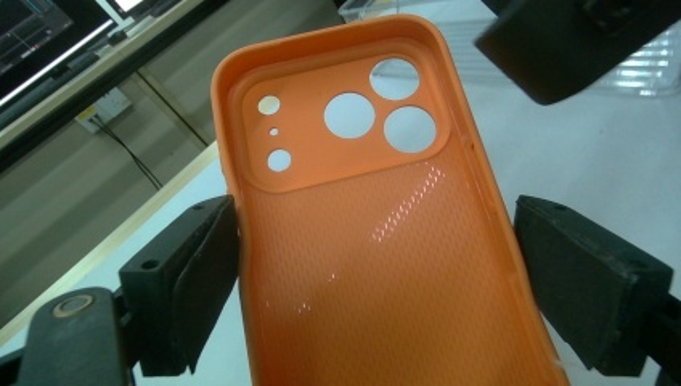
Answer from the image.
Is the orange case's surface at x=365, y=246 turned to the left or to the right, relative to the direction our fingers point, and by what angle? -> To the left by 5 degrees.
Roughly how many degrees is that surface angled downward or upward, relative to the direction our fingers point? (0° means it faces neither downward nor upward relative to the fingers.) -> Upward by 34 degrees.
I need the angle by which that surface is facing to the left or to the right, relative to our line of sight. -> 0 degrees.
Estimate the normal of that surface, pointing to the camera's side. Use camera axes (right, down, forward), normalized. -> x=-0.07, y=-0.29, z=-0.96
